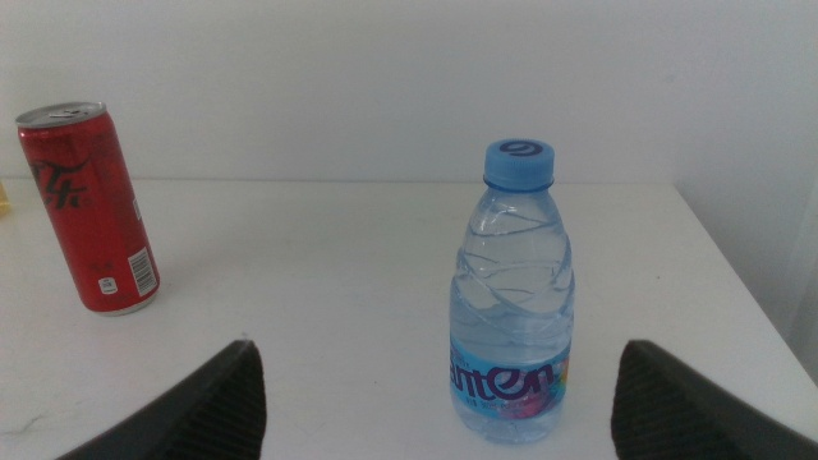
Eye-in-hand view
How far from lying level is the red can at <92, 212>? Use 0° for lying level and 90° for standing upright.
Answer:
87°
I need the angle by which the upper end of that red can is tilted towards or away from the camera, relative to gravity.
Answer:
1° away
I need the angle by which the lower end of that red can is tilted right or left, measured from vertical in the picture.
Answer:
20° right
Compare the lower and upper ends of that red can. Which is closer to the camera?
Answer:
Upper
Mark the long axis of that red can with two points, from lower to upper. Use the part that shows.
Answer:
<128, 312> and <54, 105>
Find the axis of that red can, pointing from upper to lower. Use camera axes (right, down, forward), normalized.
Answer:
[0.07, 0.88, 0.47]
